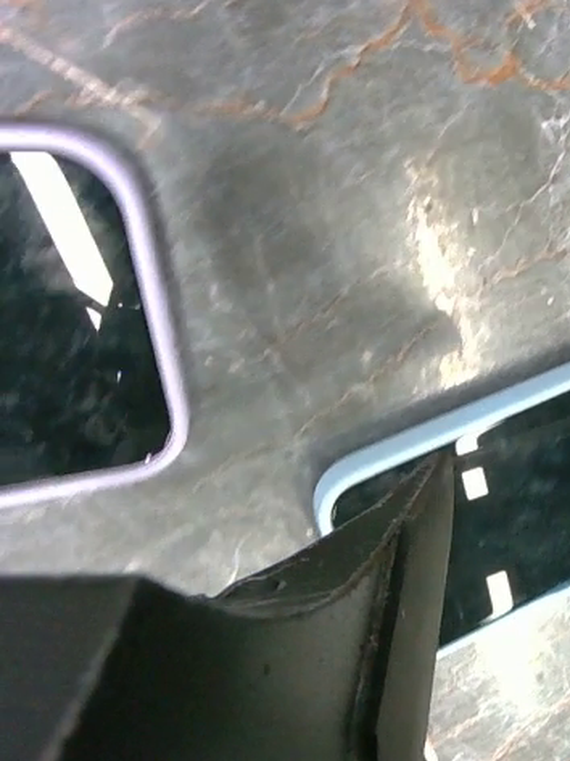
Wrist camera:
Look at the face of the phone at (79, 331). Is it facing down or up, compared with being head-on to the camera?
down
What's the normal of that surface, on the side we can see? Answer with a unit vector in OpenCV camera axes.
(0.09, 0.38, -0.92)
